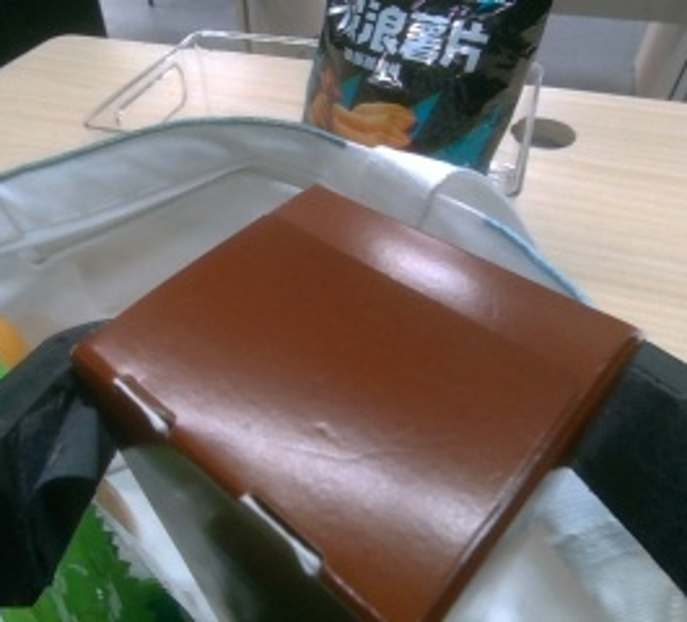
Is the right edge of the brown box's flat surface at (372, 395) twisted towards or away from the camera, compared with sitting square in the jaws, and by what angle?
2 degrees towards the camera
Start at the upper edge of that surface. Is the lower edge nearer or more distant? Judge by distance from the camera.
nearer
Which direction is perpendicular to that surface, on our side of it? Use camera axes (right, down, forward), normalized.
x=0.04, y=-0.68, z=-0.73
